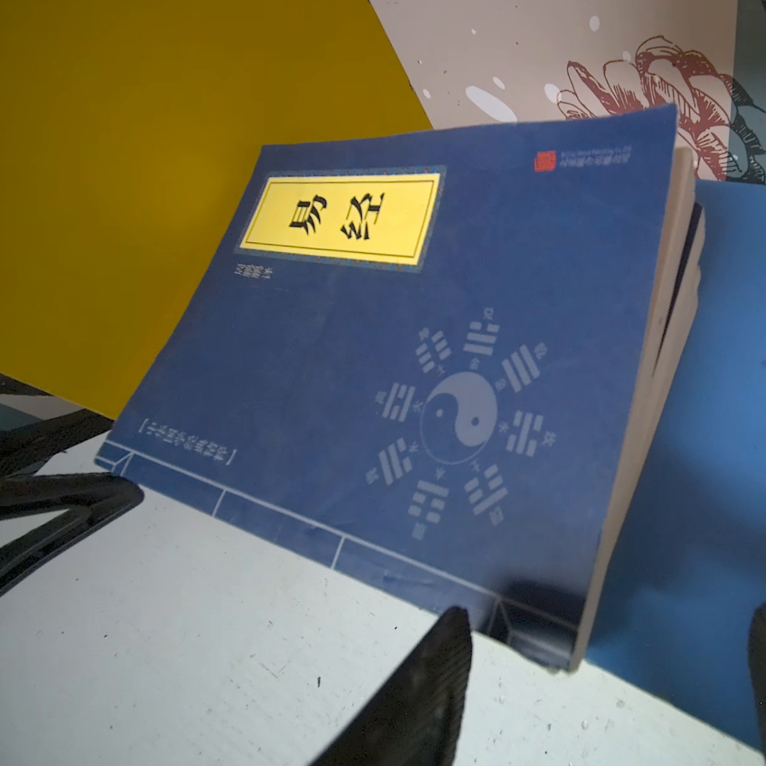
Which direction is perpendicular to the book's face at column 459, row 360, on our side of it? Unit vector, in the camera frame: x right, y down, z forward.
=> x=-0.69, y=-0.23, z=-0.68
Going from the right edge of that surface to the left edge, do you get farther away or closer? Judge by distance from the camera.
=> farther away
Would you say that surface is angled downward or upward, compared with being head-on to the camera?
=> up
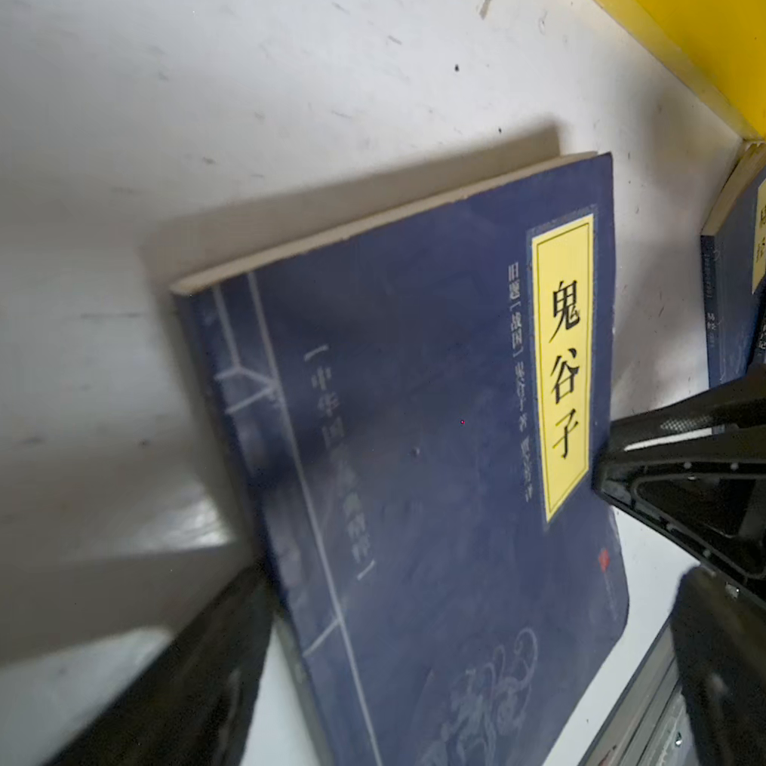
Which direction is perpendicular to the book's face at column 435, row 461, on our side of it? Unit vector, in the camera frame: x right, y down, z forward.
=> x=0.64, y=0.24, z=-0.73
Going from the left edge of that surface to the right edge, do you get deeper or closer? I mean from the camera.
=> deeper
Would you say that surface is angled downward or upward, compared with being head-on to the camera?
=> down
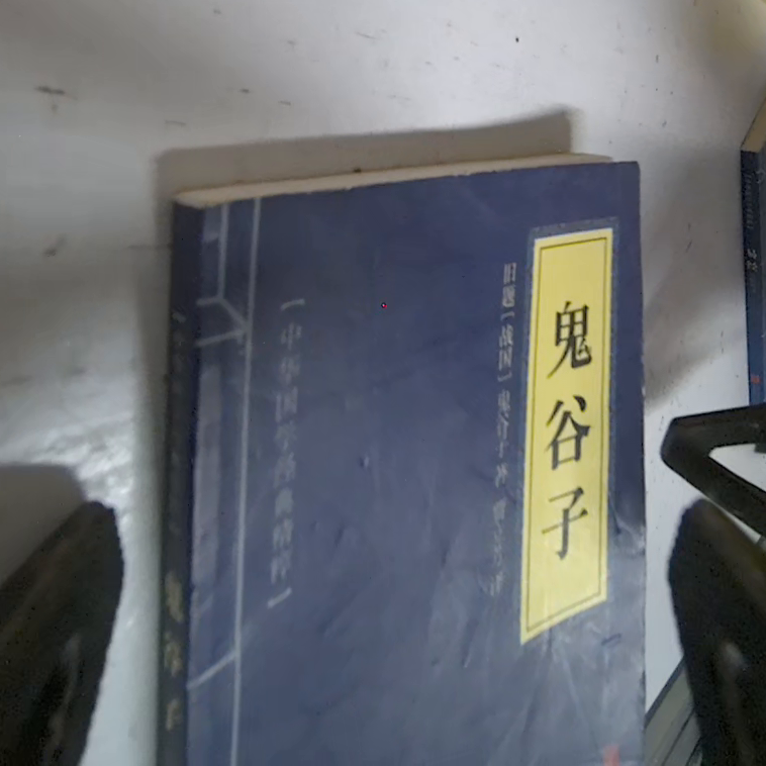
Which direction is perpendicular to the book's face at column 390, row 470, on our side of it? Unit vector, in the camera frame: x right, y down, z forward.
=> x=0.66, y=0.31, z=-0.68
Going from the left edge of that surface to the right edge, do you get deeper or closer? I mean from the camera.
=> deeper
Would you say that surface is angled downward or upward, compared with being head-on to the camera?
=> down
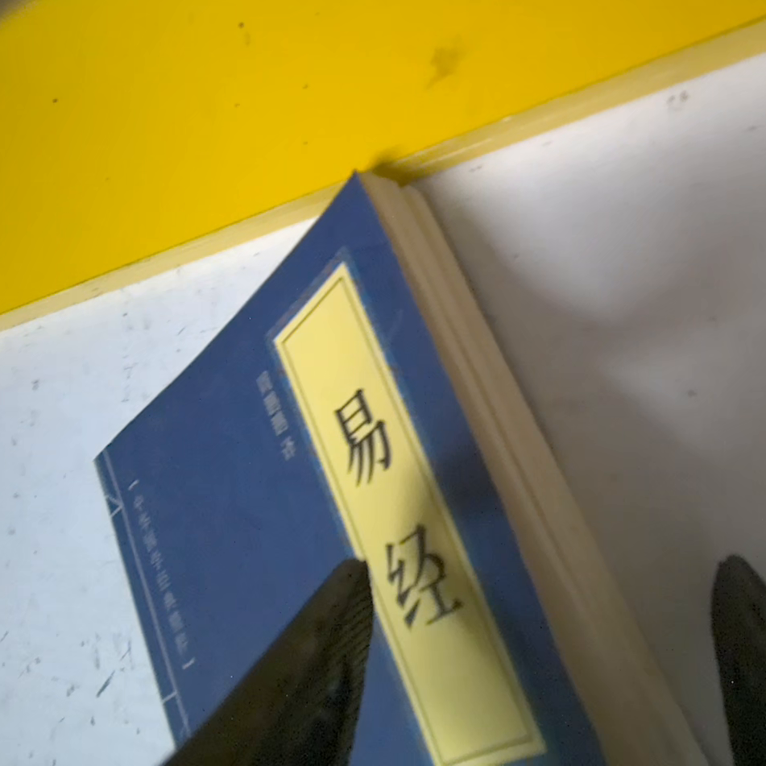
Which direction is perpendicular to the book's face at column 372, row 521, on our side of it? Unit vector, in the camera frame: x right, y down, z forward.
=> x=-0.70, y=0.11, z=-0.71
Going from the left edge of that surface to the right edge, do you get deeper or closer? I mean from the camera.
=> closer
